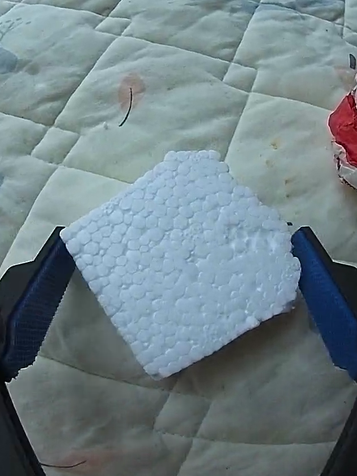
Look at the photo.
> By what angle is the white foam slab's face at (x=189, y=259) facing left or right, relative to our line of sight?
4 deg right
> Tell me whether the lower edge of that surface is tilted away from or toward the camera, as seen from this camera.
toward
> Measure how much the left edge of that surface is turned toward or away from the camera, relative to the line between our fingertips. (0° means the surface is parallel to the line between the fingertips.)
2 deg toward
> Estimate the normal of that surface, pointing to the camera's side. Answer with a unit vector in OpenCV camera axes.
x=0.04, y=-0.25, z=-0.97
